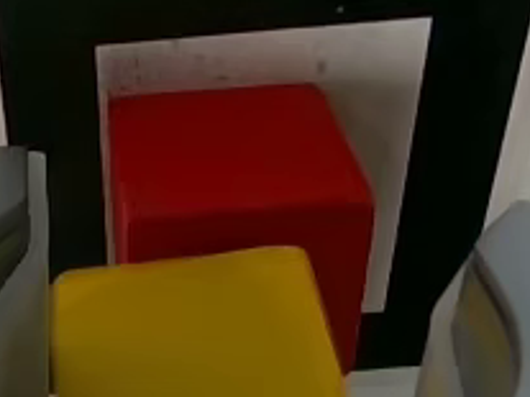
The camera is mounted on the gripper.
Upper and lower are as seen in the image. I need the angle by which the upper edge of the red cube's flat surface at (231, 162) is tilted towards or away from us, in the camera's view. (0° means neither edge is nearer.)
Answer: away by 56 deg
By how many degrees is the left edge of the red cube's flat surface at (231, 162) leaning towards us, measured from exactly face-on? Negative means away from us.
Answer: 2
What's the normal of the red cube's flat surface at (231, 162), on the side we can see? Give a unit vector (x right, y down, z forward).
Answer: [0.04, -0.81, -0.59]
